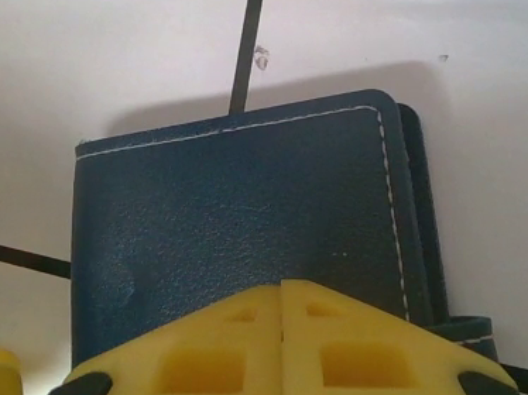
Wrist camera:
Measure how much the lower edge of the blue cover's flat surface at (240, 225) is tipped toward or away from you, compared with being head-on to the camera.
1 deg toward
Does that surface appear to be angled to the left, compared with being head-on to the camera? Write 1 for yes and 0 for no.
1
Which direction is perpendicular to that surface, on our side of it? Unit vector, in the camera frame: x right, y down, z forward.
[-0.40, -0.06, -0.92]
